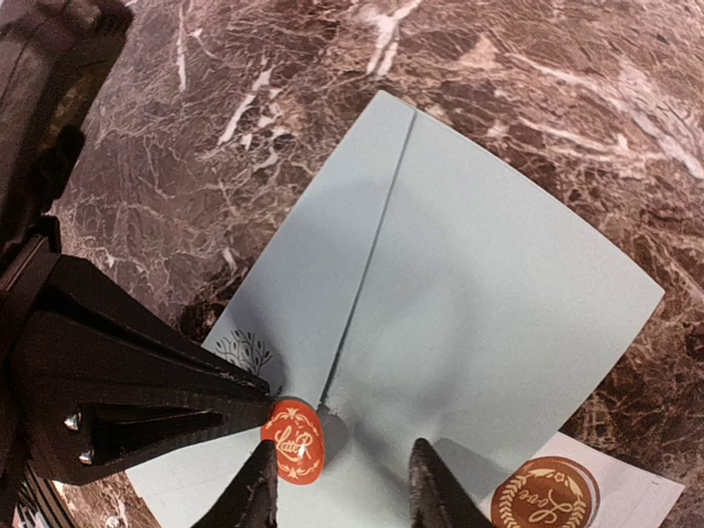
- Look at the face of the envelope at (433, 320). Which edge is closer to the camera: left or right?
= The right edge
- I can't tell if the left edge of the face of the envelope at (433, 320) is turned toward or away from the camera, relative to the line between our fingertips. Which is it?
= Away from the camera
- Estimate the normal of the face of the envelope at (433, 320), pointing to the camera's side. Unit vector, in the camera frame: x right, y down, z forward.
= [-0.40, -0.12, -0.91]
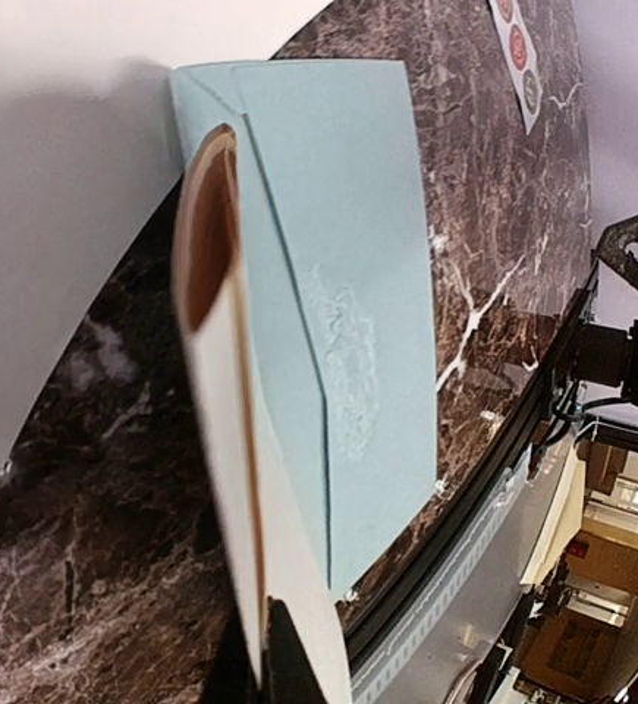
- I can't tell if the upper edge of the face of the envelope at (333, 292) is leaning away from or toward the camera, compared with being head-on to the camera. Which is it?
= Toward the camera
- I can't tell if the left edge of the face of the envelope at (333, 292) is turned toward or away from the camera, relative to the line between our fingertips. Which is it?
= Toward the camera
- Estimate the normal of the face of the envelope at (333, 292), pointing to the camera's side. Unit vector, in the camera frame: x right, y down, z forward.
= [0.77, 0.18, -0.61]
